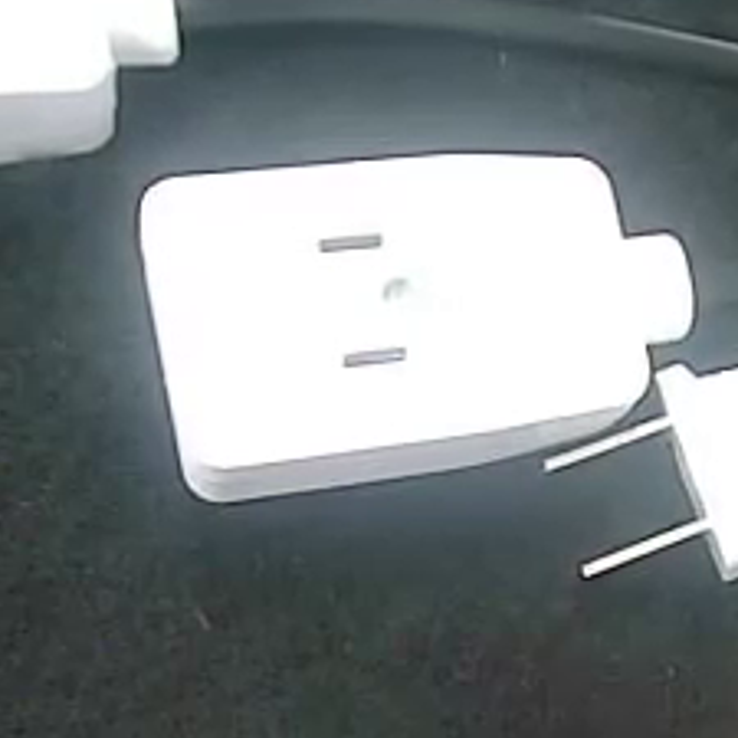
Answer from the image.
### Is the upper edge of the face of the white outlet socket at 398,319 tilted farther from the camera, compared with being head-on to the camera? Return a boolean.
true

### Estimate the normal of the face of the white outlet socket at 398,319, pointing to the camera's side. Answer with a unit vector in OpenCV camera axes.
[0.10, -0.28, -0.95]

